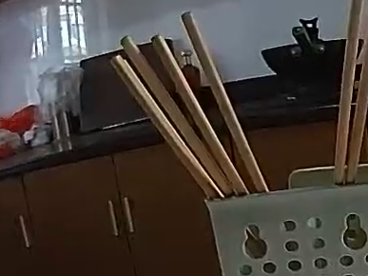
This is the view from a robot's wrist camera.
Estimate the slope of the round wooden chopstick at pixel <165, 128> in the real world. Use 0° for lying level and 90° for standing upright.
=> 61°
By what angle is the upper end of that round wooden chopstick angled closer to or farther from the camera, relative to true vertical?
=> closer by 10°
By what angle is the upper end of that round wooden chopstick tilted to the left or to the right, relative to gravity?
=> left by 27°
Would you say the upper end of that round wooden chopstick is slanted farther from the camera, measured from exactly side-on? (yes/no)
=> no
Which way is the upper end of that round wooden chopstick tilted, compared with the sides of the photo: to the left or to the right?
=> left
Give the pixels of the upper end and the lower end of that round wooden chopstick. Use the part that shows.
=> <114, 55> and <219, 200>
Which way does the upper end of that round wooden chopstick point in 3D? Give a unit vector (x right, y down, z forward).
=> x=-0.58, y=-0.78, z=-0.22
